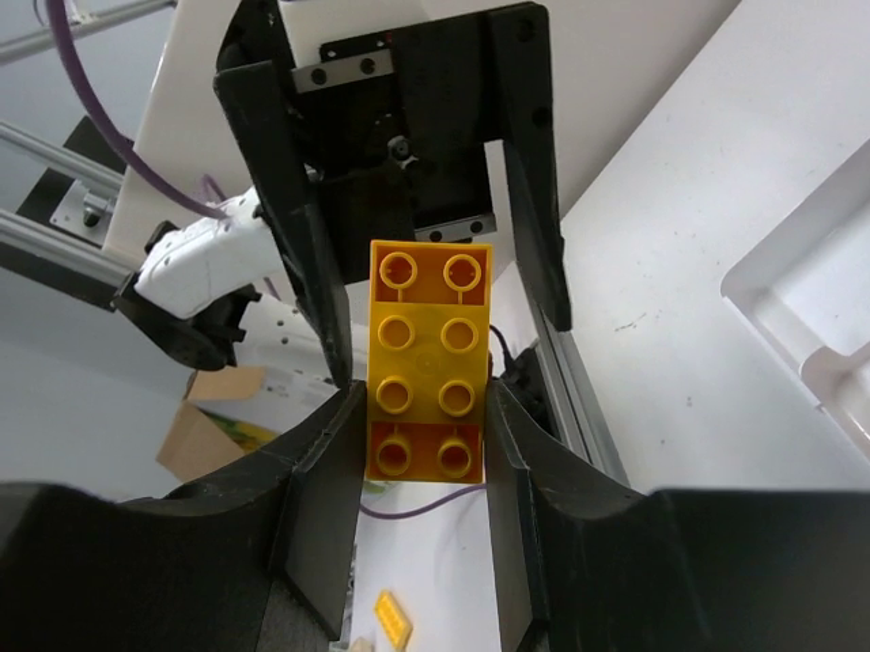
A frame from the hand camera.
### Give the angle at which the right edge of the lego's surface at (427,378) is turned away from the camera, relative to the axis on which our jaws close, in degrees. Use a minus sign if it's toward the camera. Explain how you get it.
Normal (right, down, forward): [-0.03, 0.03, -1.00]
Line between the fingertips: [1.00, 0.00, -0.03]
Result: 0

